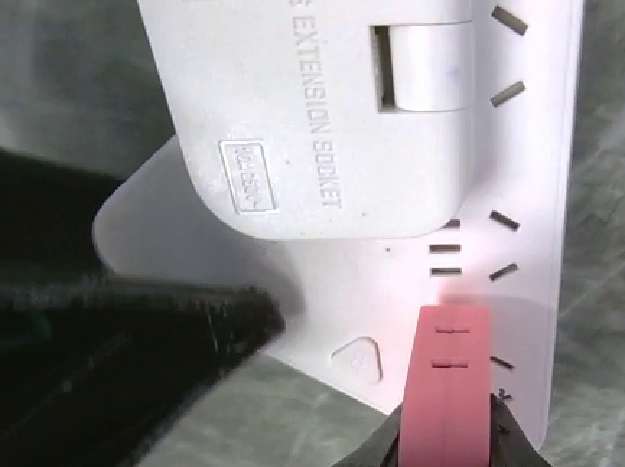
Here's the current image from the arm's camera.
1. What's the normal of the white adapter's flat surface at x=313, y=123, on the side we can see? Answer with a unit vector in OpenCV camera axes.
(-0.25, 0.39, -0.89)
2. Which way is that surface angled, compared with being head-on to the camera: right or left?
left
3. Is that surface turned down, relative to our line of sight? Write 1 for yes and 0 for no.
1
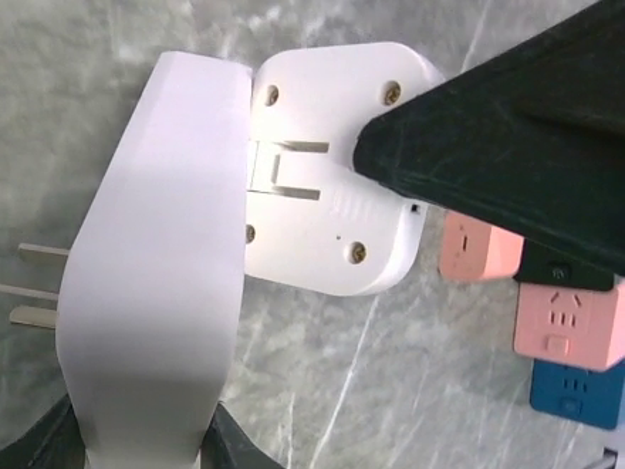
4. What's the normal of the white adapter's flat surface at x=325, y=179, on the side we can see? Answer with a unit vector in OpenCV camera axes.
(-0.47, -0.09, -0.88)
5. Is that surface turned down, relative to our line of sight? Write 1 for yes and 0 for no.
0
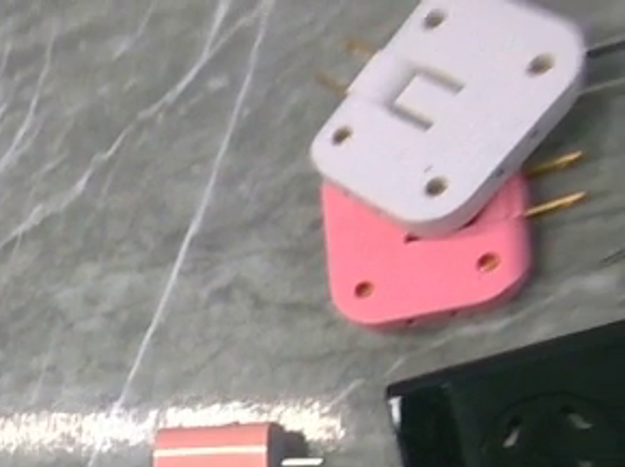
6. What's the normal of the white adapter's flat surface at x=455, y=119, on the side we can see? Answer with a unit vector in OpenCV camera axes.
(-0.27, -0.33, -0.90)
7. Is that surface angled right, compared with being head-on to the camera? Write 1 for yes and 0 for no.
0
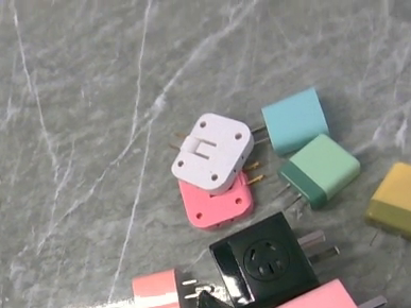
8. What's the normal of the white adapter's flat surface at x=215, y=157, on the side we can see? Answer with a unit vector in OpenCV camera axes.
(-0.32, -0.40, -0.86)
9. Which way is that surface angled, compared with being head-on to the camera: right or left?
left
